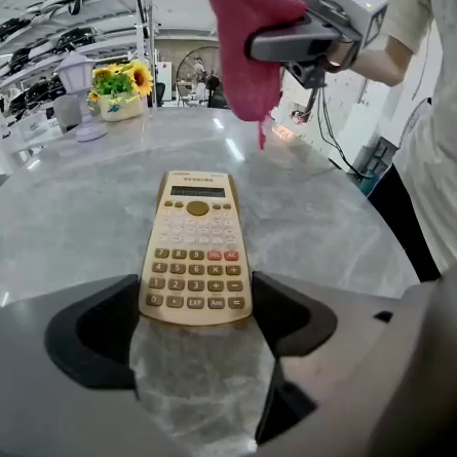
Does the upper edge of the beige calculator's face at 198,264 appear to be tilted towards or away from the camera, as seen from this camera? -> Away
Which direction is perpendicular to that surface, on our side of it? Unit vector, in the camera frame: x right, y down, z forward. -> [0.21, -0.58, -0.79]
